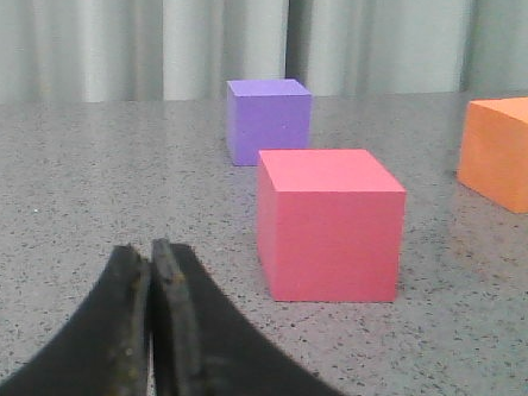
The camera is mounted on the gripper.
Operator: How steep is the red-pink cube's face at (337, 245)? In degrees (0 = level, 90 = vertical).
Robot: 90°
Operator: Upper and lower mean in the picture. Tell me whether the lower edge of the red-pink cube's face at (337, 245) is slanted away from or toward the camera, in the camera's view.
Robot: away
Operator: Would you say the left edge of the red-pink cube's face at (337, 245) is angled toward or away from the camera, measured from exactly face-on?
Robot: toward
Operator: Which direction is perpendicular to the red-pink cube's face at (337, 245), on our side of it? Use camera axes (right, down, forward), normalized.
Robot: (0.12, 0.40, -0.91)
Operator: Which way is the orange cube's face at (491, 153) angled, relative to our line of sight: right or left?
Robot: left
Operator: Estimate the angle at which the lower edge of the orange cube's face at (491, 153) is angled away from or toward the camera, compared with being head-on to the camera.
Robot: away by 8°
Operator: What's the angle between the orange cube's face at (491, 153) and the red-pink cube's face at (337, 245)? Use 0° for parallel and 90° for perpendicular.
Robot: 77°
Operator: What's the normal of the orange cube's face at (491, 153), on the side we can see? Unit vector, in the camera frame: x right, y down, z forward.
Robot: (-0.94, 0.10, -0.33)
